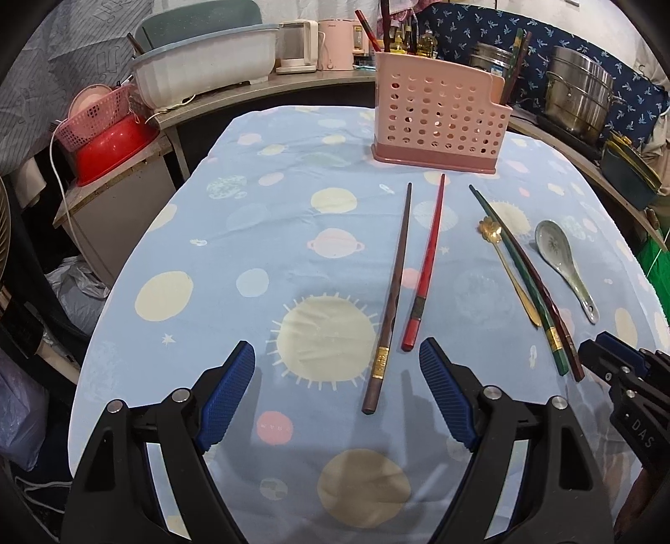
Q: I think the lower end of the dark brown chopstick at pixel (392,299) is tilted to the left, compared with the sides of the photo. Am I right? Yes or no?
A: Yes
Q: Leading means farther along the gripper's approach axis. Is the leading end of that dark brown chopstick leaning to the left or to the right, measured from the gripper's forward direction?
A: To the right
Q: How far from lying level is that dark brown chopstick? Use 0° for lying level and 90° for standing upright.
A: 1 degree
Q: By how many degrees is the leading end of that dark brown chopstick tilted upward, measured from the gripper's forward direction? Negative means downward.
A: 34
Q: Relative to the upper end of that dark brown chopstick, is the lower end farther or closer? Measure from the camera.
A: Closer
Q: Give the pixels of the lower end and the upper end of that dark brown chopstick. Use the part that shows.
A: (366,414) and (410,183)
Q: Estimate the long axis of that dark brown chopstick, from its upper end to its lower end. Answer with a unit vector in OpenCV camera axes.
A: x=-0.28, y=0.73, z=-0.62
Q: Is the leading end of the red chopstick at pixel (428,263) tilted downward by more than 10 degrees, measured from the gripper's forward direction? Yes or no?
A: No
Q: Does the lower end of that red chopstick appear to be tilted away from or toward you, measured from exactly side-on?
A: Toward me
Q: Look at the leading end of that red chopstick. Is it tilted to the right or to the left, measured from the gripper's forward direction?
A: To the right
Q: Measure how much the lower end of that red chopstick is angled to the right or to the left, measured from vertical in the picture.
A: 12 degrees to the left
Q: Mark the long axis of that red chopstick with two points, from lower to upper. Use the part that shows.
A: (406,351) and (443,173)
